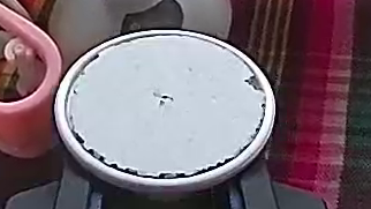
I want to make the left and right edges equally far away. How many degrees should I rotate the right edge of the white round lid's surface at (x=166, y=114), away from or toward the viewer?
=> turn it 2 deg away from the viewer
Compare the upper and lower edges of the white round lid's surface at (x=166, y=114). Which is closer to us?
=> lower
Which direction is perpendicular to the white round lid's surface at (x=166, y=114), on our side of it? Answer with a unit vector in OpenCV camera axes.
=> x=-0.01, y=-0.62, z=-0.79
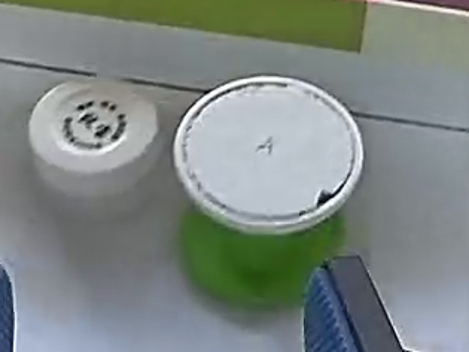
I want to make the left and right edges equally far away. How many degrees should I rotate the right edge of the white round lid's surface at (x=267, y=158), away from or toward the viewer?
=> turn it 2 deg toward the viewer
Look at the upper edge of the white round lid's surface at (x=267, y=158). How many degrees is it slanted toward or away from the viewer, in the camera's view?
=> 36 deg away
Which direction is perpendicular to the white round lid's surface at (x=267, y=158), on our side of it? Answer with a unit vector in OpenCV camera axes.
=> x=0.00, y=-0.57, z=-0.82
